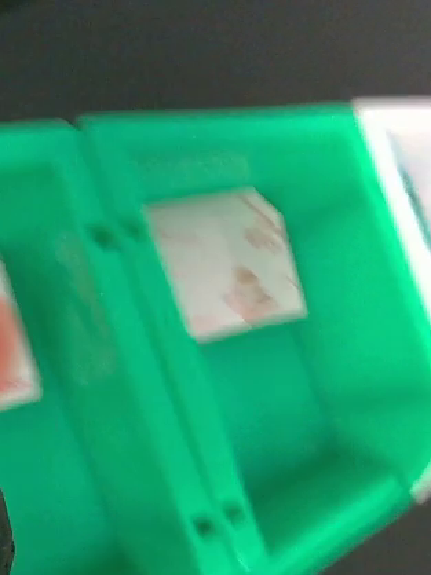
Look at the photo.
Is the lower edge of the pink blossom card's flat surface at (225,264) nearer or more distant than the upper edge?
Nearer
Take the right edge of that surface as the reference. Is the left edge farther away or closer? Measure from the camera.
Closer
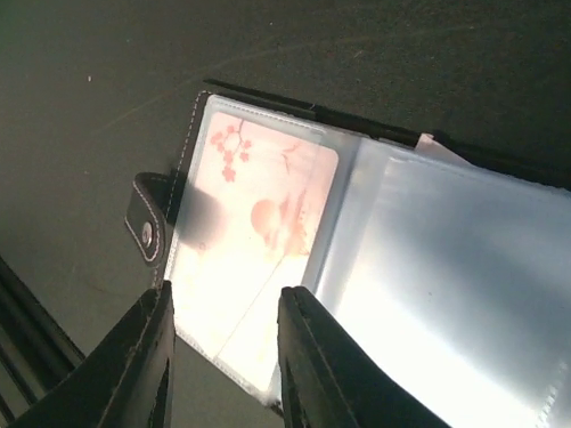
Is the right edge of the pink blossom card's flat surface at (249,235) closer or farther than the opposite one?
Closer
